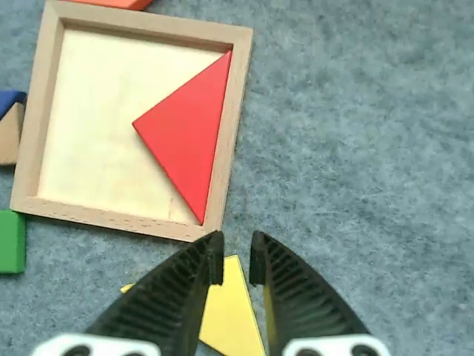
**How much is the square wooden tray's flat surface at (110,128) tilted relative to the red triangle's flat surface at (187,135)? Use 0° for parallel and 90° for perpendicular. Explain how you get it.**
Normal (right, down, forward): (-0.08, -0.03, -1.00)
Other normal: (-0.06, -0.04, -1.00)
Result: 1 degree

